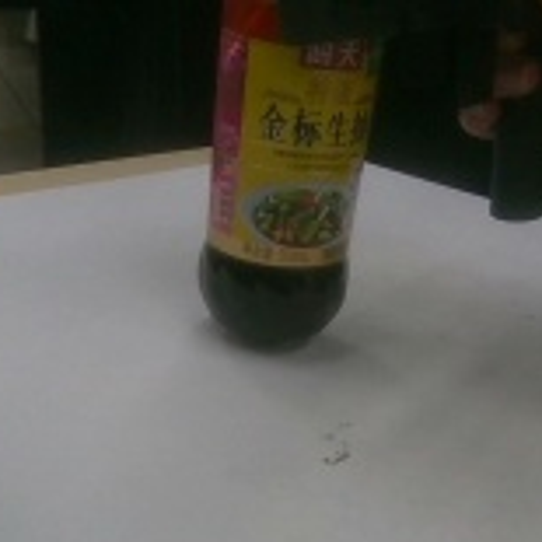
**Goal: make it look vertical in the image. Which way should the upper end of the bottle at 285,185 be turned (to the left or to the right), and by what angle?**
turn it to the left by 6 degrees

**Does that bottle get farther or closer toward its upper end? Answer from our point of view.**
closer

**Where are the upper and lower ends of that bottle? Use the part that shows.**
304,3 and 268,346

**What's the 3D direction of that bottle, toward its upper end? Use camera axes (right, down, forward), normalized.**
(0.09, -0.93, -0.36)

